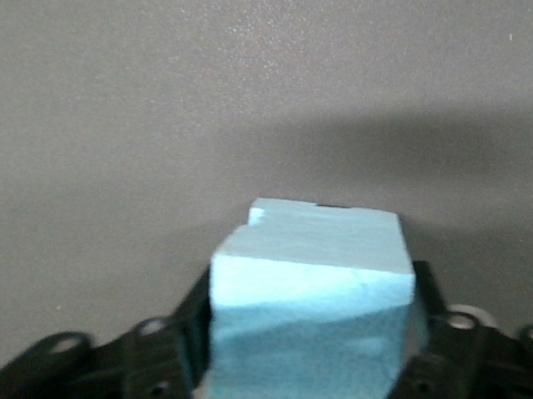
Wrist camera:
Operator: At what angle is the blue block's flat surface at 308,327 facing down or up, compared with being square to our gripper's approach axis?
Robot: 4 degrees down
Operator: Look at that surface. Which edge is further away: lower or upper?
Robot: The lower edge
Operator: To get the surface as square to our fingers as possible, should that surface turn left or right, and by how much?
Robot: Turn it 2 degrees left
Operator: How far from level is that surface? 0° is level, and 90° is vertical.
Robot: 4 degrees
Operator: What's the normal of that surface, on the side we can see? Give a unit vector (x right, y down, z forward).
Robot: x=-0.15, y=0.29, z=-0.94
